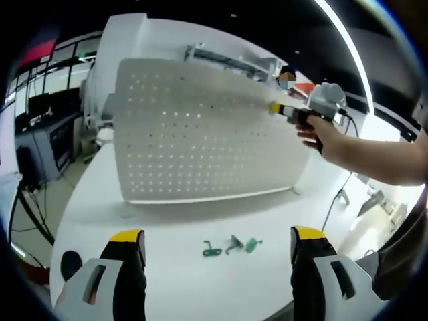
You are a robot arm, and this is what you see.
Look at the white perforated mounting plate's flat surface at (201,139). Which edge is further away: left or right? right
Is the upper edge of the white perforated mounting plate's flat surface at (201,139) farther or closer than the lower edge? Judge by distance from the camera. closer
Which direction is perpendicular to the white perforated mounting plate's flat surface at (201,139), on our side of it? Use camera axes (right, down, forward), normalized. x=0.34, y=0.47, z=-0.81
